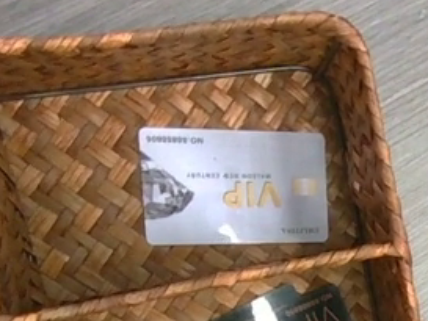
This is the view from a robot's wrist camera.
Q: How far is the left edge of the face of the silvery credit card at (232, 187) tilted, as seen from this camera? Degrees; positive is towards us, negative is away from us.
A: 2
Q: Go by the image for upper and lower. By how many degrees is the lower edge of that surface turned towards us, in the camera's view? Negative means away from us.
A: 6
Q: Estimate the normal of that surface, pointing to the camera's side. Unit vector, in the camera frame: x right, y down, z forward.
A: [0.02, -0.13, -0.99]
